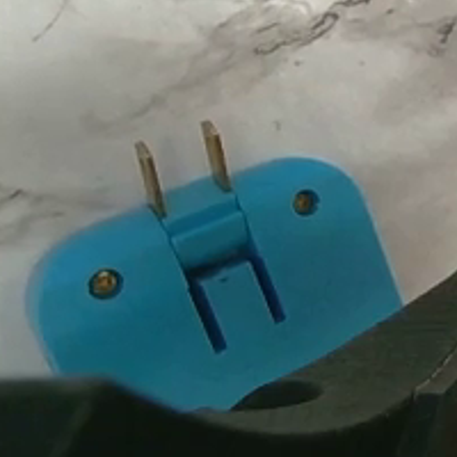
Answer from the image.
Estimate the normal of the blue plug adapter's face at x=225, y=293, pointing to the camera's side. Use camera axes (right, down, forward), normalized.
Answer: [0.24, 0.05, -0.97]
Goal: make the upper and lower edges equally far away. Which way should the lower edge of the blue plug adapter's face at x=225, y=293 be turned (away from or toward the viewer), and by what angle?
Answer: turn it 6° toward the viewer
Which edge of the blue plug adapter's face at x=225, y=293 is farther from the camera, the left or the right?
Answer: right
